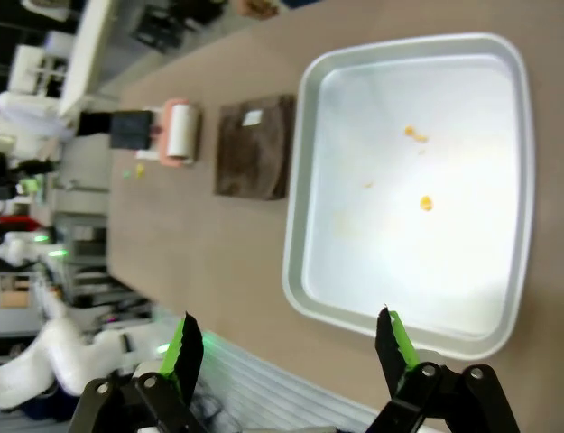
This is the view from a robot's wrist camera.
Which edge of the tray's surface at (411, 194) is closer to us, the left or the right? the right edge
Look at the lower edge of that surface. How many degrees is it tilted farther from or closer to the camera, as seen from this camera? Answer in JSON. {"direction": "closer", "degrees": 6}
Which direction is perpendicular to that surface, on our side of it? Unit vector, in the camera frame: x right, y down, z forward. [-0.64, -0.04, -0.77]
